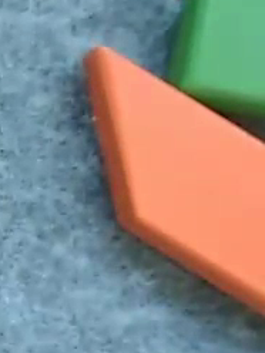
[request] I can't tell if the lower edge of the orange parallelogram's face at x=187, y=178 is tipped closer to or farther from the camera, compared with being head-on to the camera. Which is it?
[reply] closer to the camera
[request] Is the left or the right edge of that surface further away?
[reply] the right edge
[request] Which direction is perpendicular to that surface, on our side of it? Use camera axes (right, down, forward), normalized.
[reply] [0.34, -0.17, -0.92]
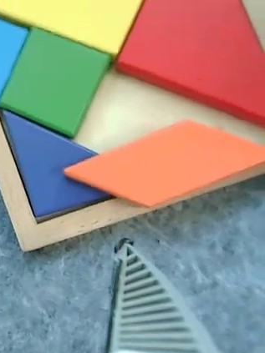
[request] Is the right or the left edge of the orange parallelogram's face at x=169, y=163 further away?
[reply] the right edge
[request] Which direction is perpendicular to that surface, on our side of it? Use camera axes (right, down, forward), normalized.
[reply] [0.13, -0.13, -0.98]
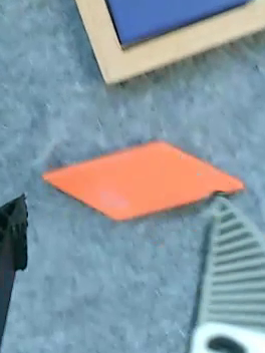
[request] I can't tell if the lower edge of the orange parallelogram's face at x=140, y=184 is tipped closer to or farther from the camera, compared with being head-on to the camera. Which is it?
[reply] farther from the camera
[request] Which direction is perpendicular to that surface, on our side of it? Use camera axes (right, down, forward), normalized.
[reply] [0.01, 0.20, -0.98]
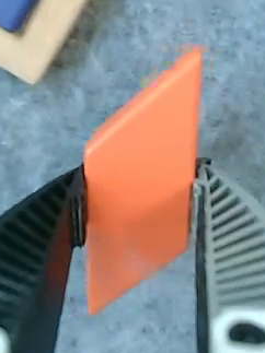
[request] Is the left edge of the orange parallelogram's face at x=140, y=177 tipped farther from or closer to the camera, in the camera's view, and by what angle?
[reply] farther from the camera by 4°
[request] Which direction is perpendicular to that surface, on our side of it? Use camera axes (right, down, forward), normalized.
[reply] [-0.07, 0.50, -0.86]
